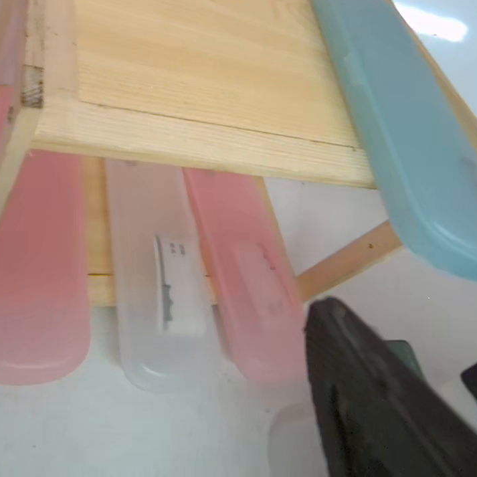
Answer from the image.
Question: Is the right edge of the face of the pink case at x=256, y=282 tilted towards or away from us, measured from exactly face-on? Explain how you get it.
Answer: Normal (right, down, forward): [0.53, -0.39, -0.76]
Result: away

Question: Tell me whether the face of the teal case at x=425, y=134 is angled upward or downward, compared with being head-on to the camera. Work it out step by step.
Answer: Normal (right, down, forward): [0.51, -0.41, -0.76]
Result: up

